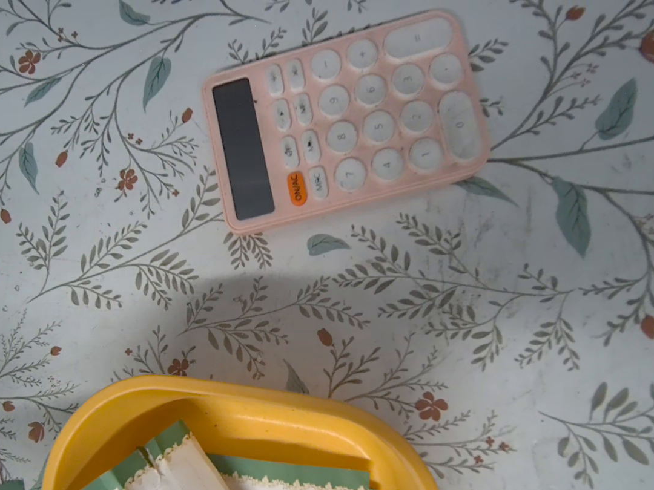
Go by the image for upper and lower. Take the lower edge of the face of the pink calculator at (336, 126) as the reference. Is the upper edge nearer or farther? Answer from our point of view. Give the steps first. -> Normal (right, down, forward): (0.01, -0.33, -0.95)
Result: Farther.
